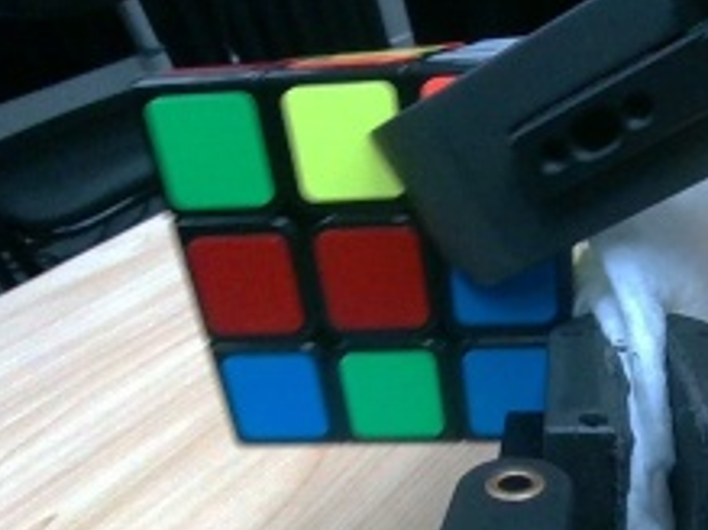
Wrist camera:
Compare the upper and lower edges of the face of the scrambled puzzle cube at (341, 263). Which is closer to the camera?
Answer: upper
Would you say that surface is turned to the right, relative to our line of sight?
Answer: no
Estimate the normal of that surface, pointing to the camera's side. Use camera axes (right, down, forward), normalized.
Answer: (-0.31, 0.32, -0.89)
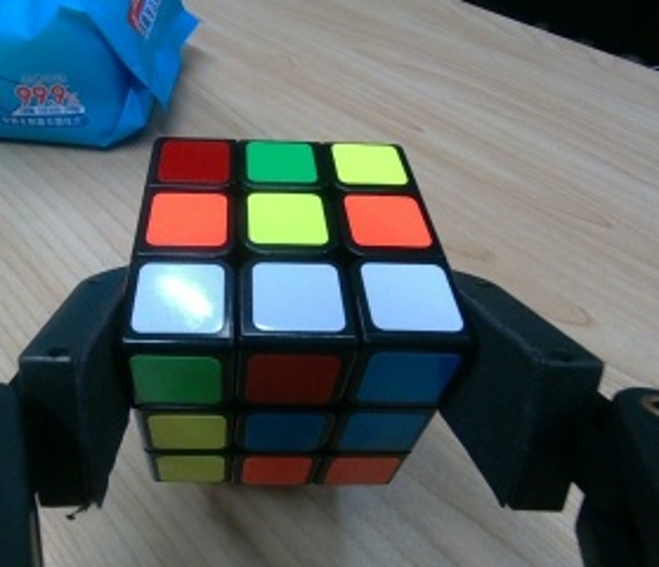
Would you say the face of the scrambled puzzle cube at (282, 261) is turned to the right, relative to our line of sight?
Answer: yes
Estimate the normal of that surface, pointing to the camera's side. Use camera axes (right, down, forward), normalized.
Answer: (0.18, -0.62, -0.76)
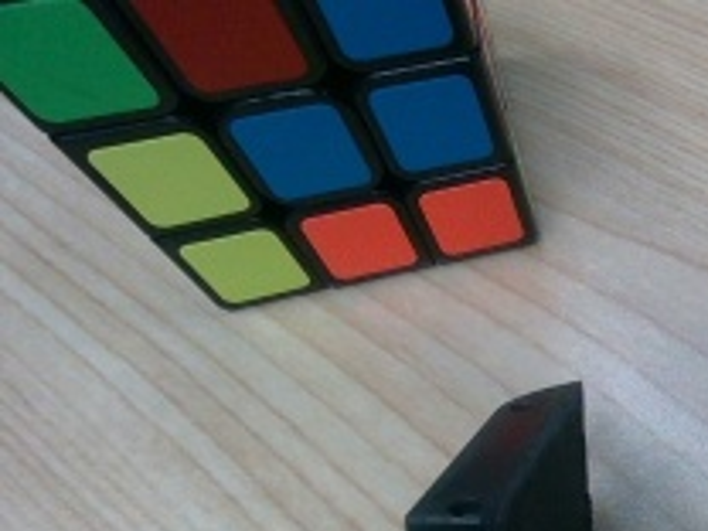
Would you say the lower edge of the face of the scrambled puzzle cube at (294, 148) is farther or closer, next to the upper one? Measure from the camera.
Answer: farther
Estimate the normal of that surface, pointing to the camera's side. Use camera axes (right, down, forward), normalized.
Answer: (-0.02, 0.71, -0.71)
